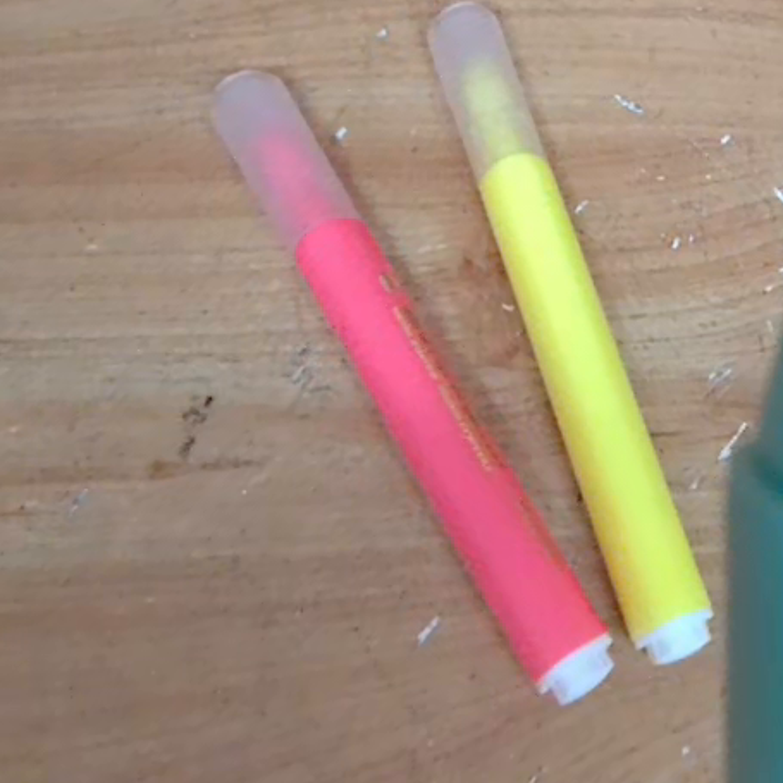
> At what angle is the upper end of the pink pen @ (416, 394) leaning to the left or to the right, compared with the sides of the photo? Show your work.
Ends: upper (233, 75); lower (587, 691)
Result: 30° left
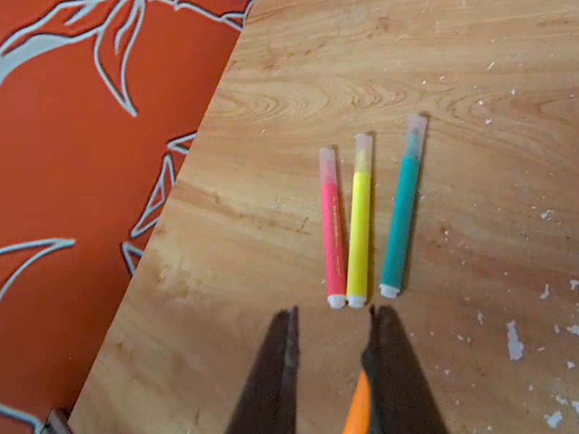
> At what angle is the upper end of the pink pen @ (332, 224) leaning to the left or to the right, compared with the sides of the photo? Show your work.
Ends: upper (327, 147); lower (337, 308)
Result: 4° left
